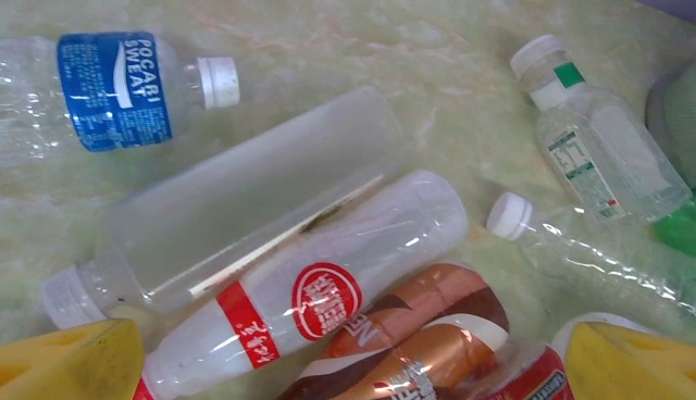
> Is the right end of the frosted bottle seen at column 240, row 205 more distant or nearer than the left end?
more distant
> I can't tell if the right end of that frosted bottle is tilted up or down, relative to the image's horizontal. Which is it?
up
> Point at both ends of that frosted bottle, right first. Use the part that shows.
column 393, row 111 and column 53, row 319
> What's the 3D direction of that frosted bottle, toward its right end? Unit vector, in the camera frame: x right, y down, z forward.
[0.74, -0.52, 0.43]
